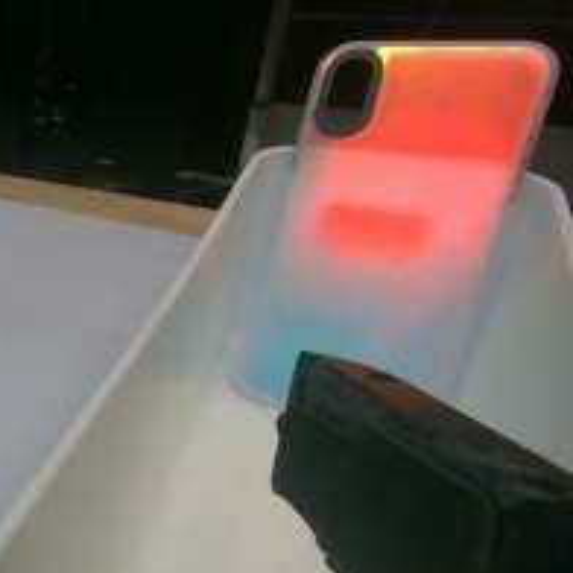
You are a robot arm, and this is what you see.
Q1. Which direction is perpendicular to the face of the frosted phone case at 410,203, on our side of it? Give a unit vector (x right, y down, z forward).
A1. x=0.02, y=0.22, z=-0.97

